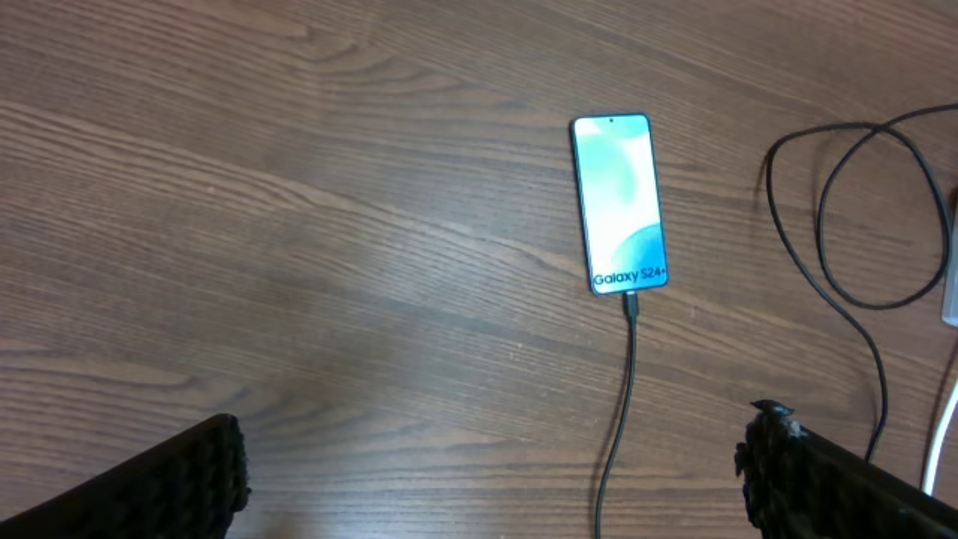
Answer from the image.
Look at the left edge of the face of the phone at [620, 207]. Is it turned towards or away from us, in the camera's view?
Towards
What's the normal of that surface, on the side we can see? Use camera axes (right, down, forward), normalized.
[0.19, -0.02, -0.98]
